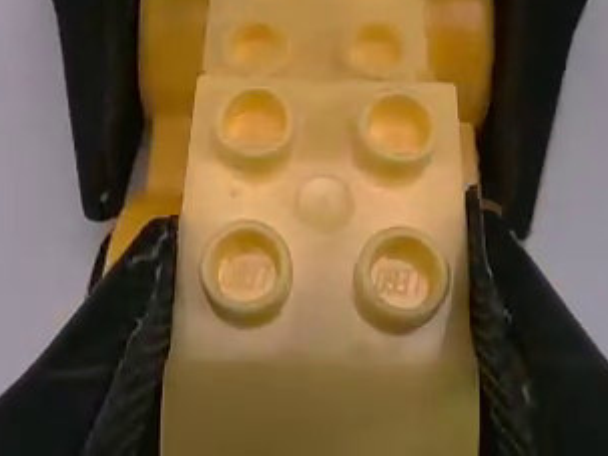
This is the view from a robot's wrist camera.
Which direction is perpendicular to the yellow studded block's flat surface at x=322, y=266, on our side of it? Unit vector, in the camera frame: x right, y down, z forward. x=-0.02, y=-0.22, z=-0.98
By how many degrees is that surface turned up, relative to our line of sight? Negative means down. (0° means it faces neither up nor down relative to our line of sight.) 10
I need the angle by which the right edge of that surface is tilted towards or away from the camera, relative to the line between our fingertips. 1° towards the camera
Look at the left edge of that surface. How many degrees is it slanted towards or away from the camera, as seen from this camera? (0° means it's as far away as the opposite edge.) 0°
